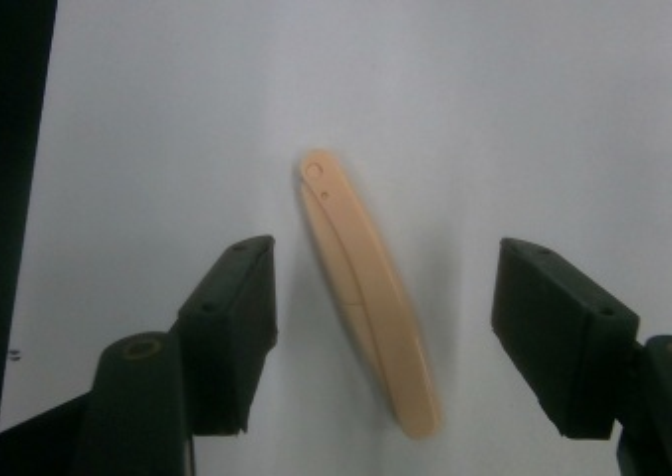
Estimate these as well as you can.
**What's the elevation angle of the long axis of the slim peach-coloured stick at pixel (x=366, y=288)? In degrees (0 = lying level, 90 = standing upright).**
5 degrees.

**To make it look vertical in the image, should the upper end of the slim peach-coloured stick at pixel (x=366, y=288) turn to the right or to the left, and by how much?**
Turn it right by 23 degrees.

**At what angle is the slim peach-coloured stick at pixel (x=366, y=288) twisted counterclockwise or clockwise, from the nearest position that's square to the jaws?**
CCW by 25 degrees.

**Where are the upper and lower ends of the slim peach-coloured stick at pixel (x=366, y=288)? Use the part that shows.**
(x=309, y=151) and (x=429, y=435)

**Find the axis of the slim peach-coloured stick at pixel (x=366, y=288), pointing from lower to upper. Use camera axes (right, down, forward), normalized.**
(-0.38, -0.92, 0.11)

